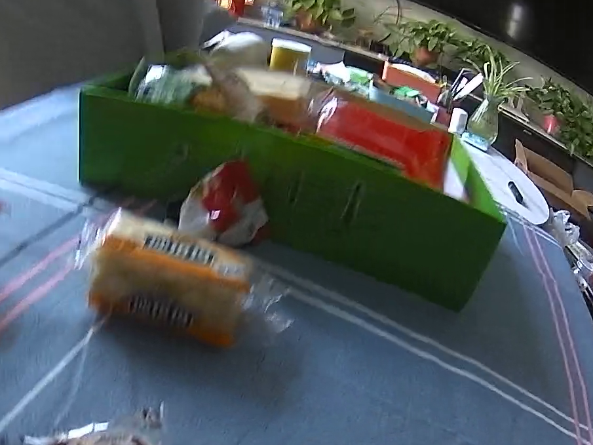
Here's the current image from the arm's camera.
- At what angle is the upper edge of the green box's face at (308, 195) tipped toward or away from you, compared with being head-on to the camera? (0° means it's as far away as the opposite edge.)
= Toward by 21 degrees.
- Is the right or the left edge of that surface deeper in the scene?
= Left.
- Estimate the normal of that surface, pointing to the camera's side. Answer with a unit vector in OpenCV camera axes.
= [-0.16, 0.40, -0.90]
